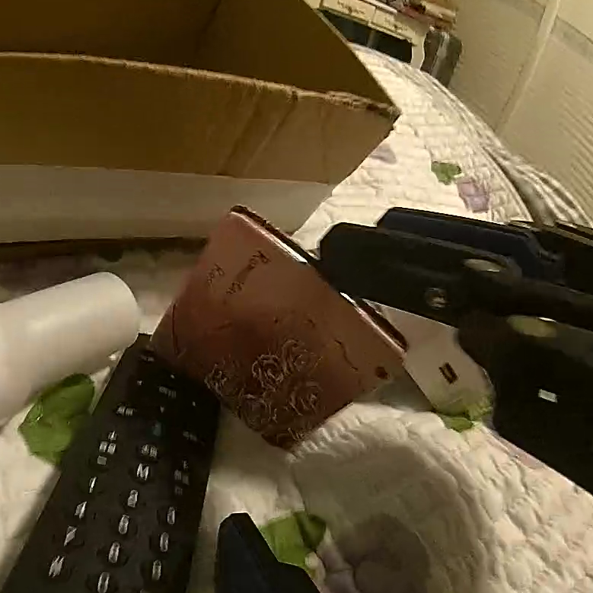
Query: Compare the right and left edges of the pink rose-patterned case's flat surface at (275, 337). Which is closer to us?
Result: Right
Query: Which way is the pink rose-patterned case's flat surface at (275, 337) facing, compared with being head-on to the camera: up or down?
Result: Down
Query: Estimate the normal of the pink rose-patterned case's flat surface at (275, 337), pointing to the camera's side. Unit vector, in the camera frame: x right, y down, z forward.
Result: x=-0.43, y=0.34, z=-0.84
